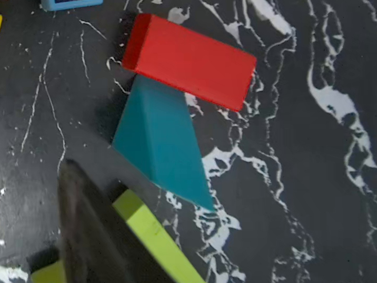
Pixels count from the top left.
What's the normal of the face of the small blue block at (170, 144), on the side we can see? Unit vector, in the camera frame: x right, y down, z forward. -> x=0.69, y=-0.40, z=-0.61
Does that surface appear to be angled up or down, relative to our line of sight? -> Up.
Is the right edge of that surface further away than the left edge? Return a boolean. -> True
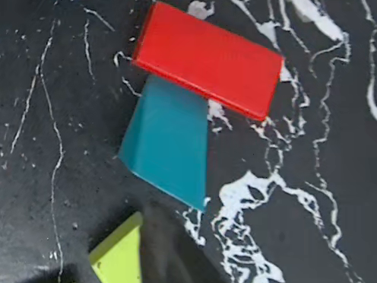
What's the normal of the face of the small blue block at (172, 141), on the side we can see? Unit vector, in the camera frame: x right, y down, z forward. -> x=0.49, y=-0.54, z=-0.69
